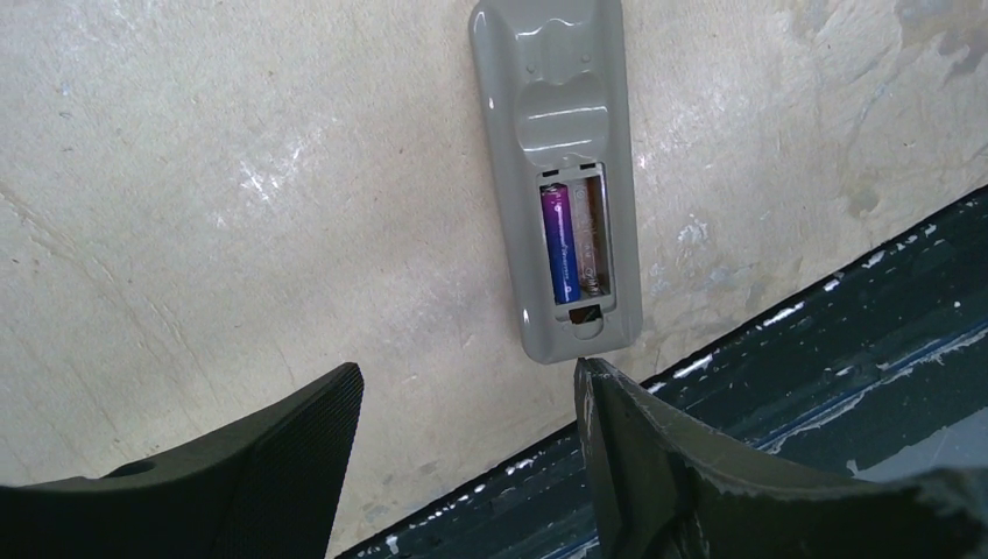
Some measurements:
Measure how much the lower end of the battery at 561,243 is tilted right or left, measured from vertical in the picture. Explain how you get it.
Ends: lower 568,302; upper 554,183
Result: 7° right
